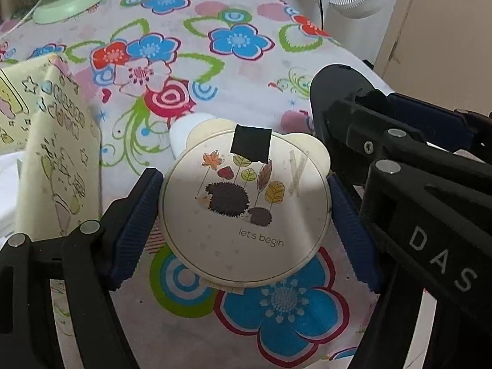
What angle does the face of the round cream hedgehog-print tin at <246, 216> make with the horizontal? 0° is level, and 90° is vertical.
6°
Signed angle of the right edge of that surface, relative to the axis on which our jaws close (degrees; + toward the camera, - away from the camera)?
1
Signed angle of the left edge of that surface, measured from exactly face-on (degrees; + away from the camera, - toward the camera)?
-1
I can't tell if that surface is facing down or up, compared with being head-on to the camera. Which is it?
up
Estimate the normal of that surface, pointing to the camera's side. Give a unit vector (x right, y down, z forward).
[0.01, -0.36, -0.93]
